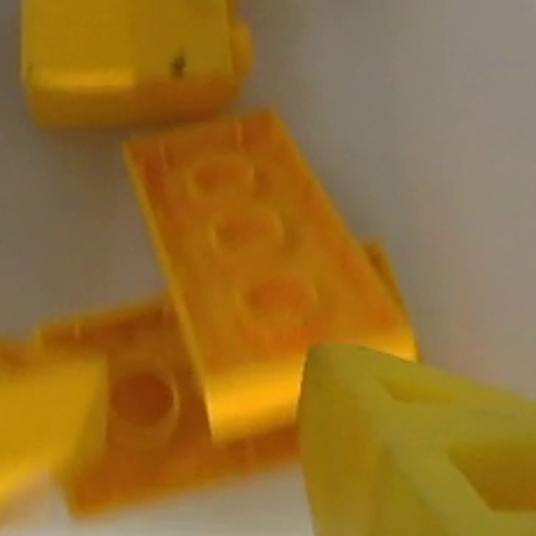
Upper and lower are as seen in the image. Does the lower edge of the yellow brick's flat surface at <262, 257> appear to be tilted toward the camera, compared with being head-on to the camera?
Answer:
yes
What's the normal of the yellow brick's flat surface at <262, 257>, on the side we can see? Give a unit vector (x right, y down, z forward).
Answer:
[-0.06, -0.71, -0.70]
